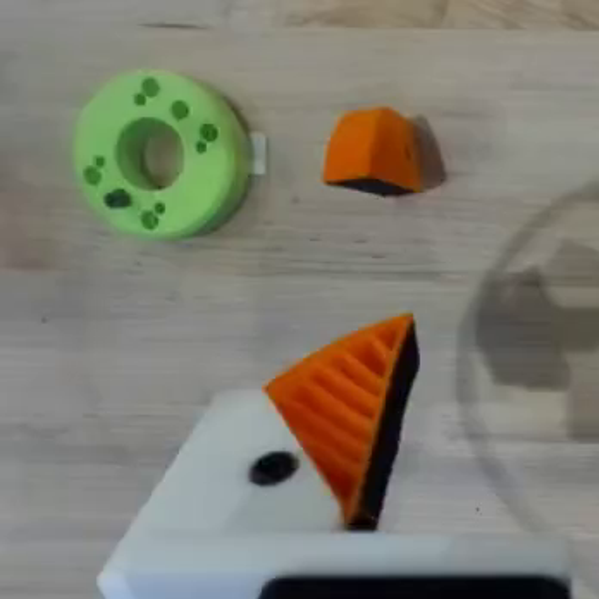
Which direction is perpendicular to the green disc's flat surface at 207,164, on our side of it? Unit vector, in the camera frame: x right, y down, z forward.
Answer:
[-0.42, 0.09, -0.90]
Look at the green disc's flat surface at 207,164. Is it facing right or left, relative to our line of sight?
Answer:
left
